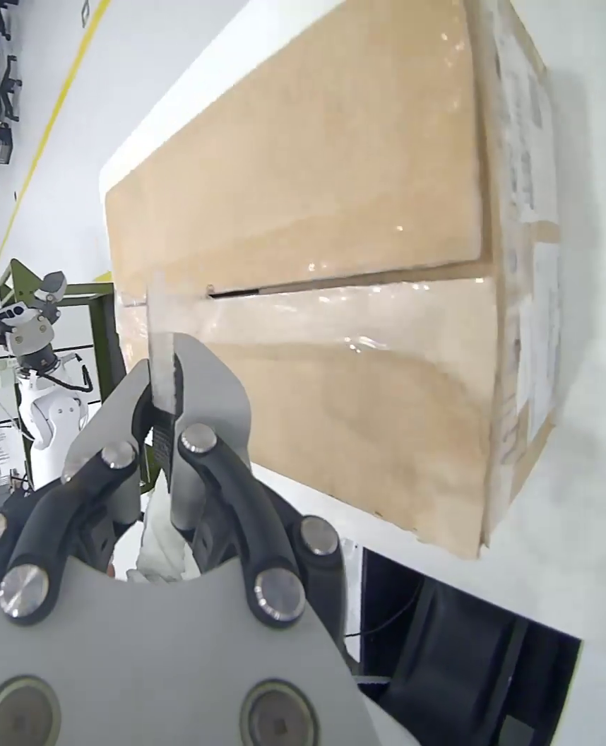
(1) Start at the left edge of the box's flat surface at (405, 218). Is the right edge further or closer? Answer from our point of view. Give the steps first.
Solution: Normal (right, down, forward): (-0.56, 0.24, -0.79)
Result: Closer
